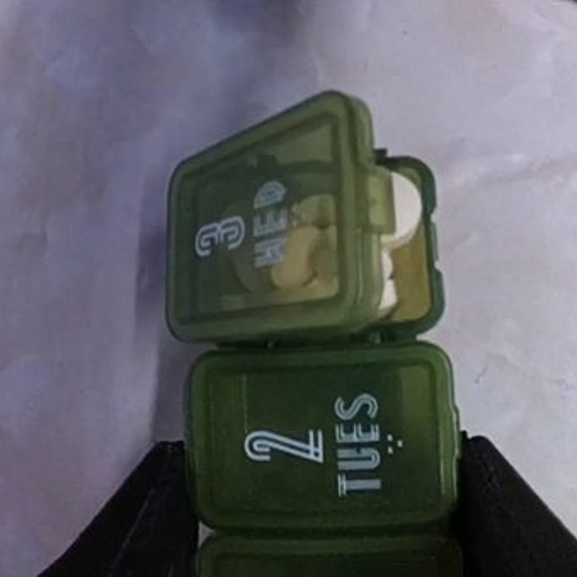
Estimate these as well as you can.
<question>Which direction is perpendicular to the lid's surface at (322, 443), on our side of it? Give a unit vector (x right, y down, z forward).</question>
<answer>x=-0.21, y=-0.11, z=-0.97</answer>
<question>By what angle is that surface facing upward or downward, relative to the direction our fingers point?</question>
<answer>upward by 44 deg</answer>
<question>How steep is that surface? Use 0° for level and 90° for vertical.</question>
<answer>2 deg</answer>
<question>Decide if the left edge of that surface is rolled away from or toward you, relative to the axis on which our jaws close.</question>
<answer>away from me</answer>
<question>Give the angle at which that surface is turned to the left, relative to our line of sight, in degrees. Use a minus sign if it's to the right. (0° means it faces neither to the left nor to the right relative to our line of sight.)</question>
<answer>9</answer>
